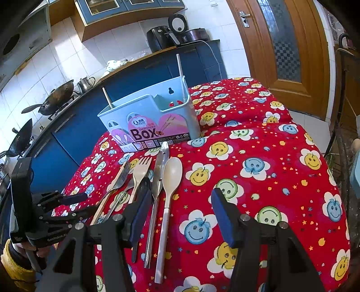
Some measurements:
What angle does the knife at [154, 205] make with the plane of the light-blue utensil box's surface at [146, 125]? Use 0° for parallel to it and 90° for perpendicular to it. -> 83 degrees
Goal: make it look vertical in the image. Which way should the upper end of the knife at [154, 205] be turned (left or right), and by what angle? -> turn it 7 degrees left
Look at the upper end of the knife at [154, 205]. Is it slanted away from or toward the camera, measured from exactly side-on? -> away
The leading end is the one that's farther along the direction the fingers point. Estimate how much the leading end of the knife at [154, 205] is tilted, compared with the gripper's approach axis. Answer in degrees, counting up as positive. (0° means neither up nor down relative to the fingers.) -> 28
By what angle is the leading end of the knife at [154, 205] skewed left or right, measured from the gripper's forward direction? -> 1 degree right
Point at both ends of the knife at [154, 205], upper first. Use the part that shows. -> [164, 141] and [147, 268]
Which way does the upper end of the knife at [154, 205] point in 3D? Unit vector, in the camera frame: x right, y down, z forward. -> [0.02, -0.62, 0.78]
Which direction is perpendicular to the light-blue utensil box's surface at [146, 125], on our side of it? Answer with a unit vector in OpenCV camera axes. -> [-0.12, 0.66, -0.74]
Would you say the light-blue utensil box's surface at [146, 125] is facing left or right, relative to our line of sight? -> left
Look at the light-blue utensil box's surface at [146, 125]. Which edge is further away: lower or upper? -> lower
